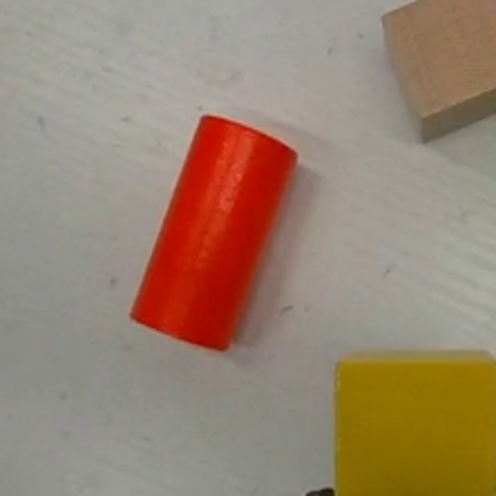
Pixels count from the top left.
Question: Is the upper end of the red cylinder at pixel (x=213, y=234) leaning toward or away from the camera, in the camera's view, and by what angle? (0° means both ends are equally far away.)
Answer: 6° toward the camera

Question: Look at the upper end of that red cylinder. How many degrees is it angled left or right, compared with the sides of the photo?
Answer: 17° right

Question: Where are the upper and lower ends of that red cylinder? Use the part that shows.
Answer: (x=247, y=126) and (x=180, y=339)

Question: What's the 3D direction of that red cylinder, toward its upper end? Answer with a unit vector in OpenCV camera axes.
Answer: x=0.31, y=-0.94, z=-0.10

